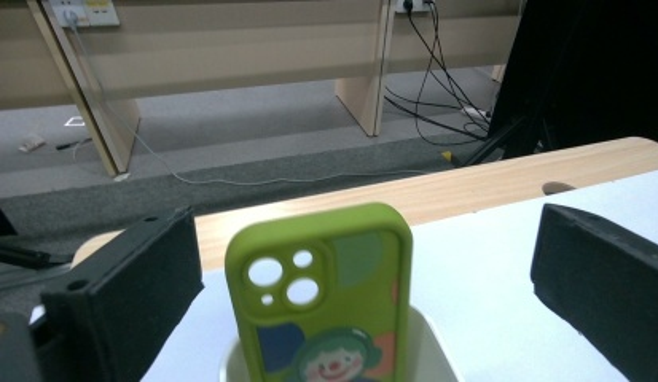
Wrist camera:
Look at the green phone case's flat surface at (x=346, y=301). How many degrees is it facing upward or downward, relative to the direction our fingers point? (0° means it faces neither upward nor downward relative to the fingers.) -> 7° down
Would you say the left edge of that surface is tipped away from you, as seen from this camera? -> no
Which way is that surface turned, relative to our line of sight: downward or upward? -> down
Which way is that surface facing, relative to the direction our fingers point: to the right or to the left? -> right
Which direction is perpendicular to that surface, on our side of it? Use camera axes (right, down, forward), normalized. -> (0.25, 0.41, -0.88)
